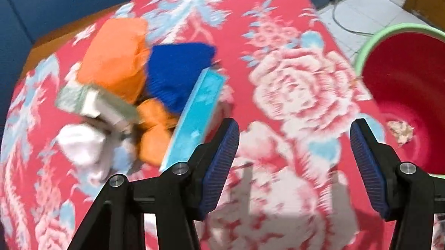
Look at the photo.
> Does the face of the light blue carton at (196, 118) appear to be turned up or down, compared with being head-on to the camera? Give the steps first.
Normal (right, down, forward): (0.14, -0.33, -0.93)
Result: Up
